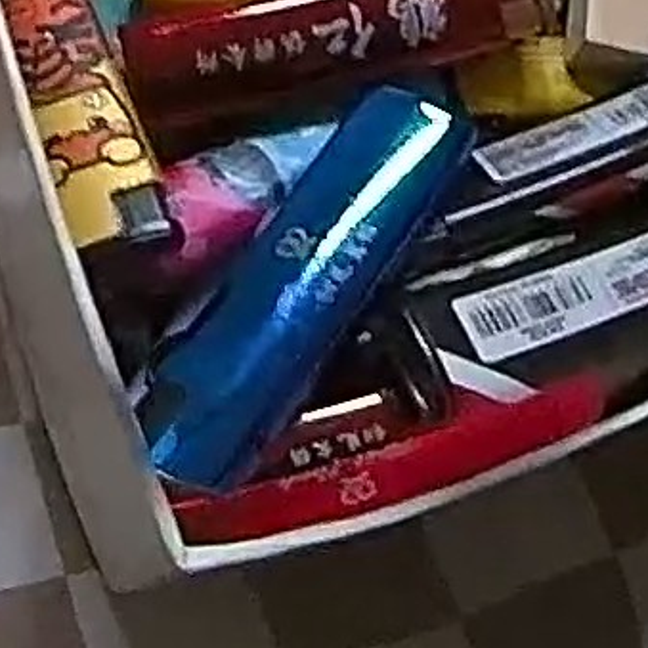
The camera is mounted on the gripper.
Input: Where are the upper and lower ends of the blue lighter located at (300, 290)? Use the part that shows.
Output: (428, 94) and (161, 475)
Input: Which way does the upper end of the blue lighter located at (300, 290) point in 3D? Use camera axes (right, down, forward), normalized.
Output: (0.51, -0.82, 0.26)
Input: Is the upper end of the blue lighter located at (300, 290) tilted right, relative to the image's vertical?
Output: Yes.
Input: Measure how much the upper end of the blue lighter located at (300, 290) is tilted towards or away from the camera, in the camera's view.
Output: 16° away.
